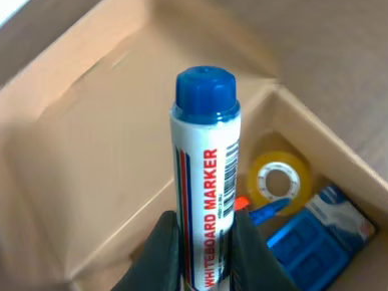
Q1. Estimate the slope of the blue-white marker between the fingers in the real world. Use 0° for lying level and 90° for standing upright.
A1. 41°

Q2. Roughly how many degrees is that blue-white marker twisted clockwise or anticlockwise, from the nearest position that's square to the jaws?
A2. 0°

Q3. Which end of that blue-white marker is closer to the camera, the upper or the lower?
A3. the upper end

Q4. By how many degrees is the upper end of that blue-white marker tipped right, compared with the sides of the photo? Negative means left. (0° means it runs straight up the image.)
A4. 1

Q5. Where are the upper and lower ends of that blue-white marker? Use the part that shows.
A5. (207,66) and (204,289)

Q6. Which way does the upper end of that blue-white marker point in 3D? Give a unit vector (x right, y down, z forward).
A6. [-0.01, -0.85, -0.53]

